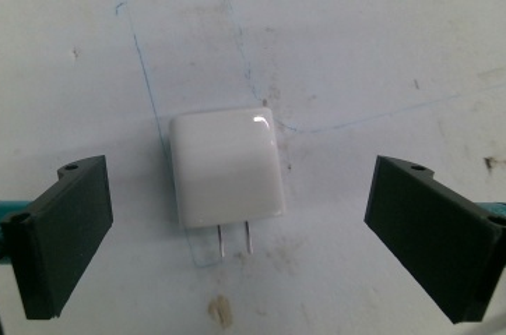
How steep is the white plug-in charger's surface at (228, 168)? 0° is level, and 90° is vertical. 1 degree
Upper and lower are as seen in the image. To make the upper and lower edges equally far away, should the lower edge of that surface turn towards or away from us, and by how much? turn it away from us by 6 degrees
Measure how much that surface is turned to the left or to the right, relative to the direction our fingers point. right by 2 degrees
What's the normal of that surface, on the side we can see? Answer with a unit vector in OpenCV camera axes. [0.16, -0.11, -0.98]
